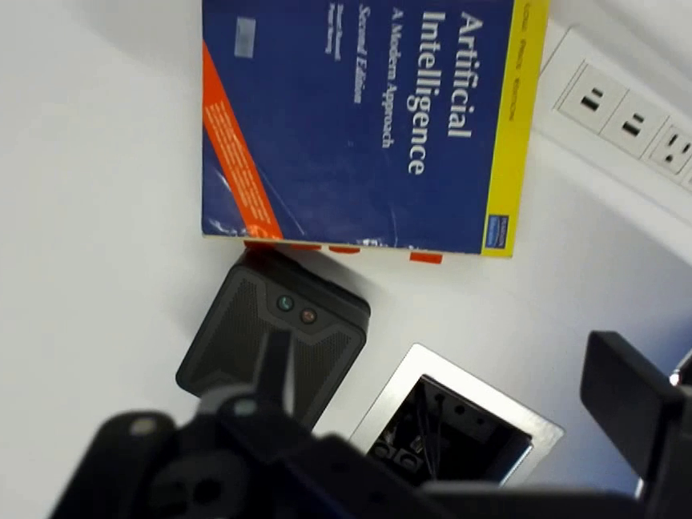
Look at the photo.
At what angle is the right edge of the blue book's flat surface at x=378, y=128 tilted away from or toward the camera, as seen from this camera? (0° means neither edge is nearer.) 0°
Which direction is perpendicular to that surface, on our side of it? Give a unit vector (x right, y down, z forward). [-0.05, 0.19, -0.98]
